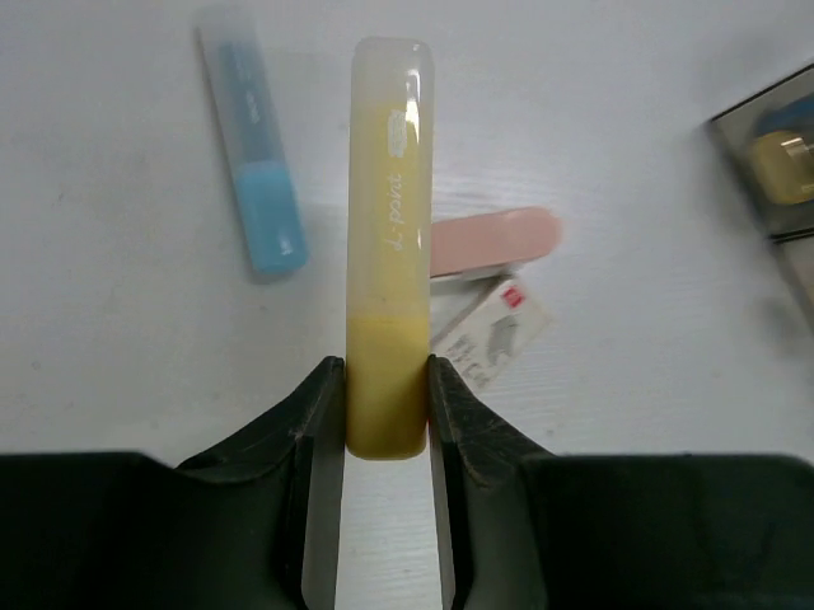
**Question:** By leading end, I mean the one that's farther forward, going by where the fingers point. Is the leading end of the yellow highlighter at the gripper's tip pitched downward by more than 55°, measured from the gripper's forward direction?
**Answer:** No.

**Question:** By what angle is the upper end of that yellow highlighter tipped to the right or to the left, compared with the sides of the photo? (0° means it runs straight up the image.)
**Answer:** To the right by 1°.

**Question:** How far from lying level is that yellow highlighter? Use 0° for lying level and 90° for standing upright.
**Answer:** 5°.

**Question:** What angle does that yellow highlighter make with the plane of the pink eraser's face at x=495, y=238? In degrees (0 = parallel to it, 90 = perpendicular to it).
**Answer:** 3°.

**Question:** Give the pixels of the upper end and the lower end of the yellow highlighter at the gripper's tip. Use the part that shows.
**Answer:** x=392, y=38 and x=382, y=458

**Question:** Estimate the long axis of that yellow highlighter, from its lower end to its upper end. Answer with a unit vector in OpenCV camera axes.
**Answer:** [0.02, -1.00, 0.00]

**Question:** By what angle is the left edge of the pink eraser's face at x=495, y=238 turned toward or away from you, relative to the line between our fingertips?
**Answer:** Toward me by 1°.

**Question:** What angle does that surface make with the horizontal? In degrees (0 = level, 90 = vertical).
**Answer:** 12°.

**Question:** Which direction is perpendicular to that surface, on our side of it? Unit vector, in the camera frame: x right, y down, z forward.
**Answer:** [0.01, -0.05, -1.00]

